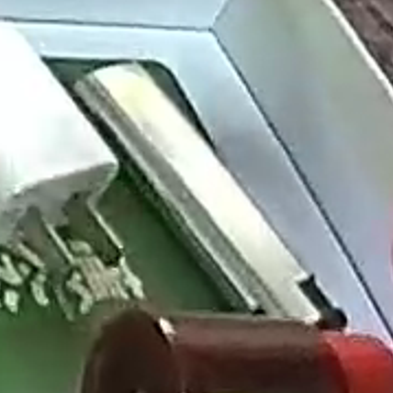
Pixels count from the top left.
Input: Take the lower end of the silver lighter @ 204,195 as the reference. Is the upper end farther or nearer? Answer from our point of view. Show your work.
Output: Ends: upper 99,58; lower 304,334
Axis, lower to upper (right, down, forward): x=-0.57, y=-0.75, z=0.33
Result: farther
